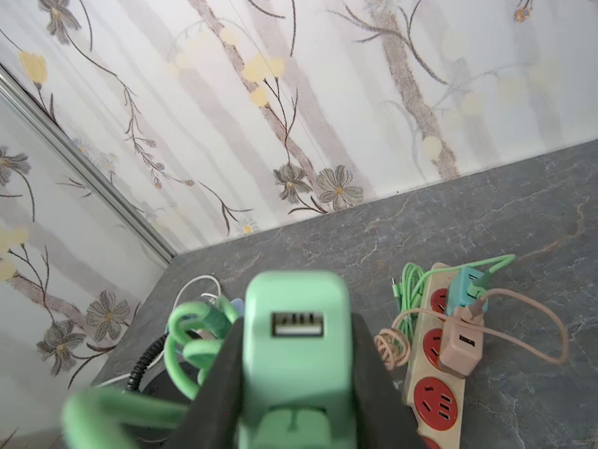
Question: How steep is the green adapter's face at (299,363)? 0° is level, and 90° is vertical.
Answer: 52 degrees.

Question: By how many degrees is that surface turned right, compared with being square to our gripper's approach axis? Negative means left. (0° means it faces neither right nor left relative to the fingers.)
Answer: -3

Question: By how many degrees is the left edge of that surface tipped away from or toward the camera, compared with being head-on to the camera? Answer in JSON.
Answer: {"direction": "away", "degrees": 1}

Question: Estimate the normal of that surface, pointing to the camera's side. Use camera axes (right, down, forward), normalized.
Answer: x=-0.02, y=-0.12, z=-0.99

